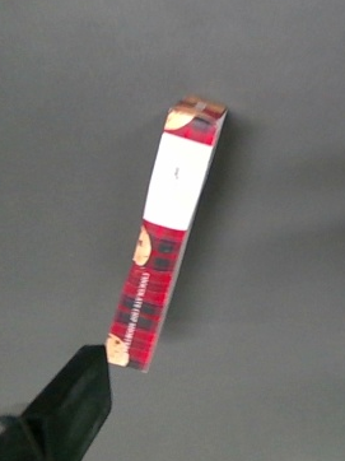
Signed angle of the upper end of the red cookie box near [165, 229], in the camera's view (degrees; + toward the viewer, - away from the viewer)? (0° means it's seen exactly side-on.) 17
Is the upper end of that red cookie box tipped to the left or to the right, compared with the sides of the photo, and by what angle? 16° right
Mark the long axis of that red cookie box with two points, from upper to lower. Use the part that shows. [202, 100] and [125, 367]
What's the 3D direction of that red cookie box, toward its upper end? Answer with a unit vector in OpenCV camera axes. x=0.26, y=-0.93, z=-0.27
